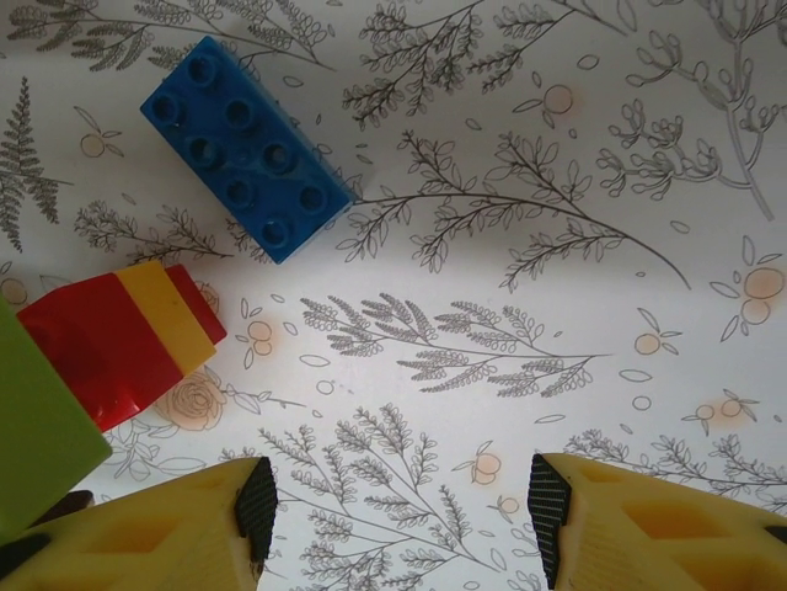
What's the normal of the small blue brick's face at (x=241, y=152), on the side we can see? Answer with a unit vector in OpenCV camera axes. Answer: (-0.06, 0.23, -0.97)
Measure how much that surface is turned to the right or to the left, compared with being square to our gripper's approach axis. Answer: 3° left
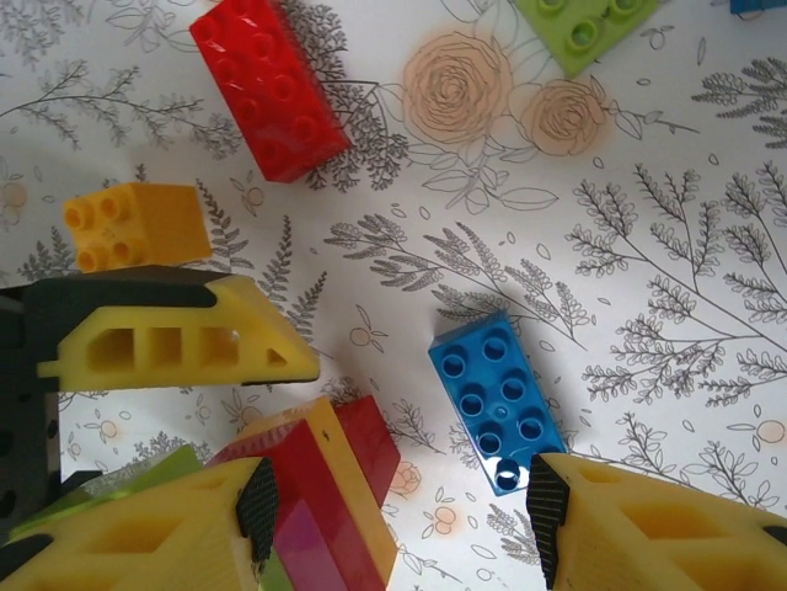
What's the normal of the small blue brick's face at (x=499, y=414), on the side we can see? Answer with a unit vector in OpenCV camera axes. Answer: (-0.19, 0.17, -0.97)
